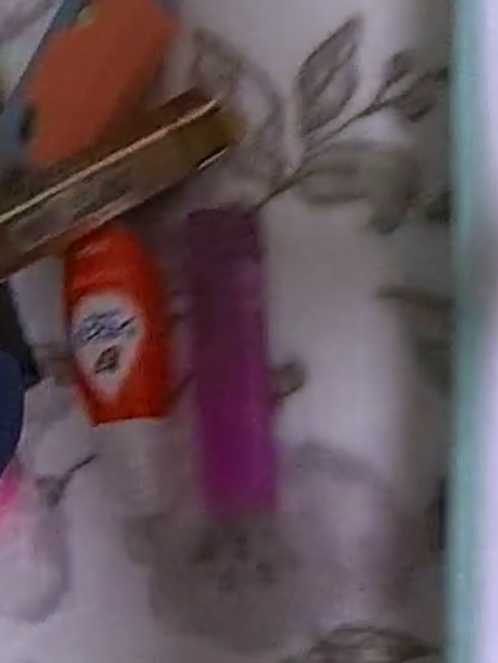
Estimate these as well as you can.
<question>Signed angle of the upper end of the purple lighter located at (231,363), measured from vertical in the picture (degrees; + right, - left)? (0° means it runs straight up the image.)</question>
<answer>-4</answer>
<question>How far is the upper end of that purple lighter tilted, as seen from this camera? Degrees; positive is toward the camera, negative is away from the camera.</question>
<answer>-7</answer>
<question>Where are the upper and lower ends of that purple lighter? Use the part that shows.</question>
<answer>(223,209) and (243,517)</answer>
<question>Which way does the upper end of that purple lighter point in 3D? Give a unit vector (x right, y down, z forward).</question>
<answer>x=-0.06, y=-0.99, z=0.16</answer>
